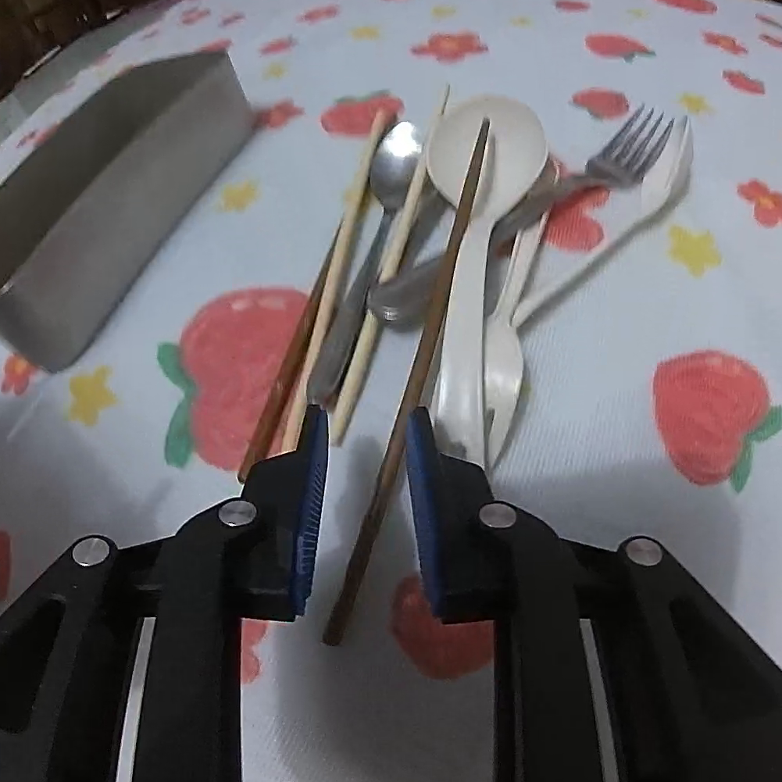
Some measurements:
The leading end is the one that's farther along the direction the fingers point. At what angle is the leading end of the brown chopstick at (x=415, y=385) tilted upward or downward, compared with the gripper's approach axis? 49 degrees up
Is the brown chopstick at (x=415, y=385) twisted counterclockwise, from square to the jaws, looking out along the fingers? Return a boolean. false
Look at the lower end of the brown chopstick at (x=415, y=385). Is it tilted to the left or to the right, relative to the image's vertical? left
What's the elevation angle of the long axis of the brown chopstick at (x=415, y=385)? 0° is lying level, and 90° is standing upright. 7 degrees
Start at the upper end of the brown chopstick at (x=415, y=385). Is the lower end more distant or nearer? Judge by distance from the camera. nearer
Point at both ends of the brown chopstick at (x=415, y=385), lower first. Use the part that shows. (x=329, y=645) and (x=485, y=120)
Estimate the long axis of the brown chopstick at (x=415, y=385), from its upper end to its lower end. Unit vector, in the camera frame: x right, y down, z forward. (-0.29, 0.92, -0.28)
